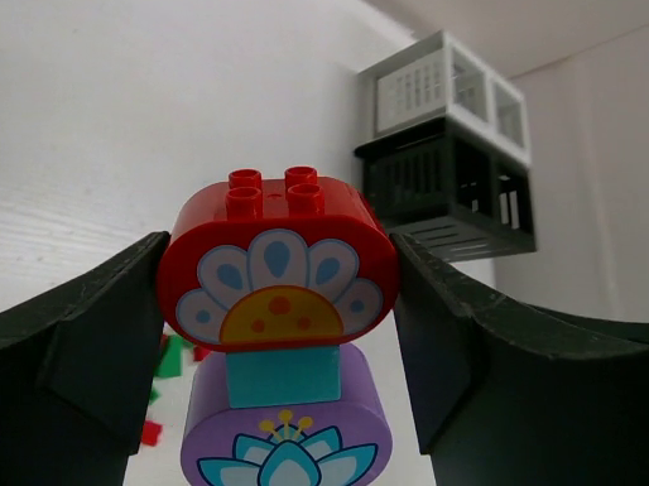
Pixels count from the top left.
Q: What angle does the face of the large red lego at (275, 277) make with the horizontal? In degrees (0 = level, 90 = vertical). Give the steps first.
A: Normal (right, down, forward): [0.12, 0.44, -0.89]
Up: [0.69, -0.13, -0.71]
Result: 49 degrees
